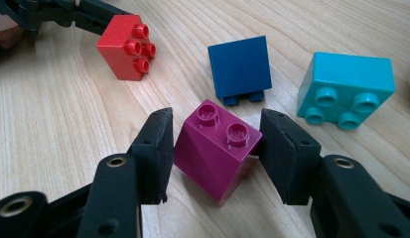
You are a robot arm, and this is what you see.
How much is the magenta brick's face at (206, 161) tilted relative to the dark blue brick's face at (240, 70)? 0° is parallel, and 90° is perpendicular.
35 degrees

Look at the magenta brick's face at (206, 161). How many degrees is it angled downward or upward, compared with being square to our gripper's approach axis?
down by 4 degrees

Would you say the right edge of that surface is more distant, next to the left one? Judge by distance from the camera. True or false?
false

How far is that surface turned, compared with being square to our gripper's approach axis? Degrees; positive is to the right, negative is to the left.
-36

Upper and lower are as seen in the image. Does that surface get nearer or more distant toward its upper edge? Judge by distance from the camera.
nearer

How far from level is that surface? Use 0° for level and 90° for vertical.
55 degrees

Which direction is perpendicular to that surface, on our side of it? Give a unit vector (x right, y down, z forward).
(-0.56, 0.30, -0.77)

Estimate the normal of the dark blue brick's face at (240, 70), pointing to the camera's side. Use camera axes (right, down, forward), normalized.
(0.00, 0.22, -0.98)

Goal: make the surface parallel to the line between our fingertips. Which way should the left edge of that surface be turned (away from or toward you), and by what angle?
turn it toward me by 2 degrees

